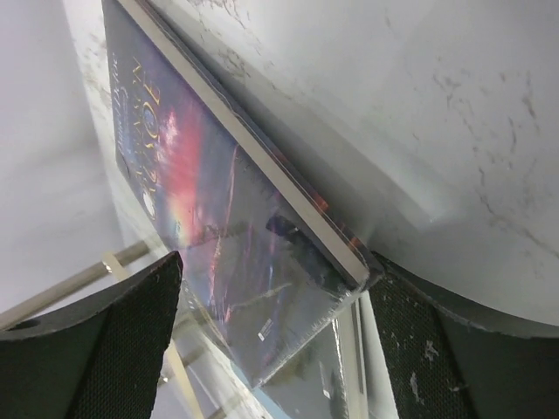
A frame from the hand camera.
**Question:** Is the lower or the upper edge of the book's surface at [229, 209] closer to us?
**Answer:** Upper.

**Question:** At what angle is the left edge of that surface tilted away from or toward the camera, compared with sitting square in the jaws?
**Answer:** 48° away.

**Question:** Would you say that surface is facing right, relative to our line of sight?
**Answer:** Nope.

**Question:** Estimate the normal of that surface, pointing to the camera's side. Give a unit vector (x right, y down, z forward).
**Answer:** (-0.74, 0.32, -0.59)

